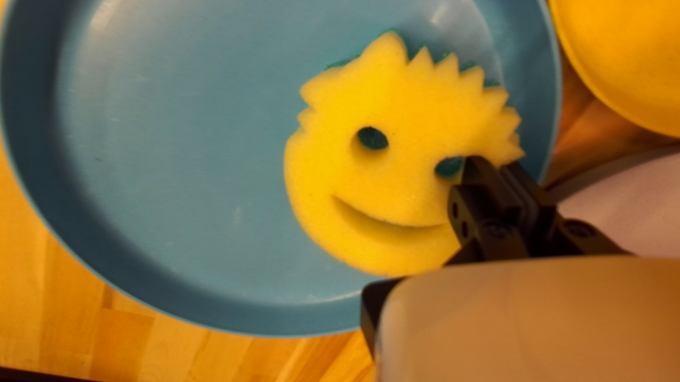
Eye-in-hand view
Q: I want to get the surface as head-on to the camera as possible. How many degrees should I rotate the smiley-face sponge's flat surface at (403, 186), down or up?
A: Turn it up by 22 degrees.
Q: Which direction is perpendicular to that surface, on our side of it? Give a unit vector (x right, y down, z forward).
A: x=-0.12, y=0.38, z=-0.92
